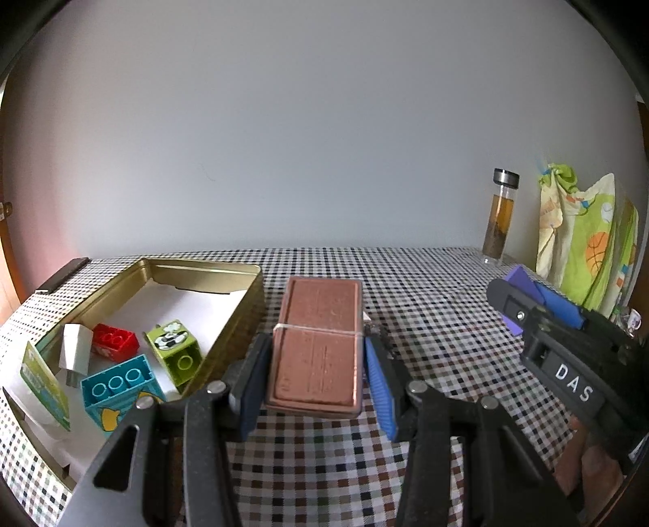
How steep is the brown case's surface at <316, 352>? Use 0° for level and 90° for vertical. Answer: 22°
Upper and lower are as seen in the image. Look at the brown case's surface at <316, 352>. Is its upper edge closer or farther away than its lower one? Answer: farther away
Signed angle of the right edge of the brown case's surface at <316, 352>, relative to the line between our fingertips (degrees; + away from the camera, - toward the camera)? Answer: 0
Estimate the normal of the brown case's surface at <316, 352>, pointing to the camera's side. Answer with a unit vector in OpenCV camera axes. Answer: (0.04, -0.69, -0.73)
